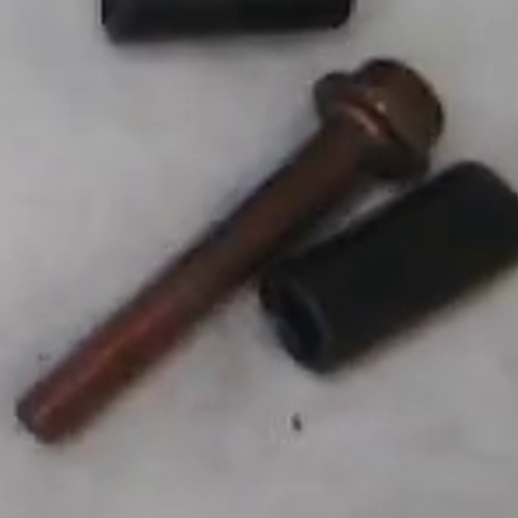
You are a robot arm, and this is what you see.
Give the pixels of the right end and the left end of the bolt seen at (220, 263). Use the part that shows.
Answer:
(426, 83) and (30, 430)
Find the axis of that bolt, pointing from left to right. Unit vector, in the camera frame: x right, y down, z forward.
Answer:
(0.69, -0.63, 0.36)
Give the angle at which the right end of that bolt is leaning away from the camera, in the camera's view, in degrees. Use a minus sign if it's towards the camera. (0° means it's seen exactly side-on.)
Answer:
21
